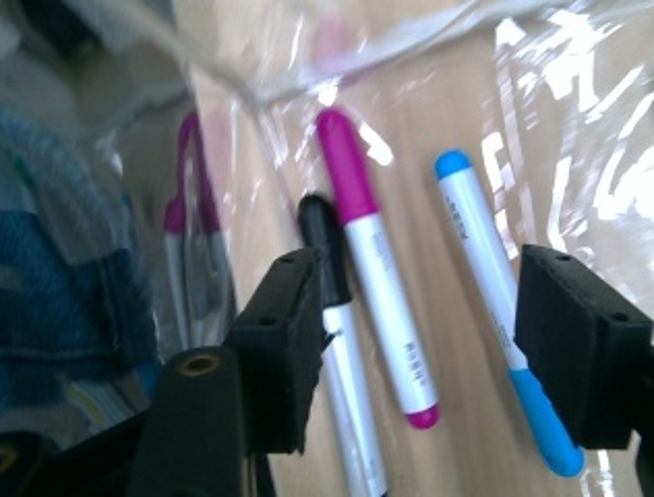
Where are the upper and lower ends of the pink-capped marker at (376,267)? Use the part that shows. (326,109) and (426,428)
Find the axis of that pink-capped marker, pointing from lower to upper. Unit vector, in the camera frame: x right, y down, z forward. (-0.29, -0.95, 0.08)
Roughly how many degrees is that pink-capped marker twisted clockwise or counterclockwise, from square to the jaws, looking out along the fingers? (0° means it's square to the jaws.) 19° counterclockwise.
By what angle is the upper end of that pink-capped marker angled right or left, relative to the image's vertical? 17° left.
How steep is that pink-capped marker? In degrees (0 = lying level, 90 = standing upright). 3°.
